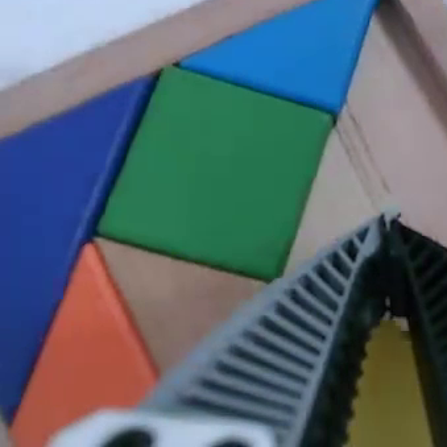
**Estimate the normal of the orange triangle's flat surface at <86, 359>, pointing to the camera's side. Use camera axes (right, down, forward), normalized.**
x=-0.19, y=-0.11, z=-0.98

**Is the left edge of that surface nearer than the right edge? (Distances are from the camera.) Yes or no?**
no

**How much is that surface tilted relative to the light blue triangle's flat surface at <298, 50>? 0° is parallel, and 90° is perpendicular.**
1°

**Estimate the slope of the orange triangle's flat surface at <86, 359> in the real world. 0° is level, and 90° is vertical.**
0°

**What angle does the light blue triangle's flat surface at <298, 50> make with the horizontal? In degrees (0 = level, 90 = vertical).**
1°

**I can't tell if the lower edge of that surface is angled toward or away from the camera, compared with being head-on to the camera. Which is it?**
toward the camera

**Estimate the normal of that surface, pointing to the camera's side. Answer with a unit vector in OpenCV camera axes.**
x=-0.21, y=-0.12, z=-0.97

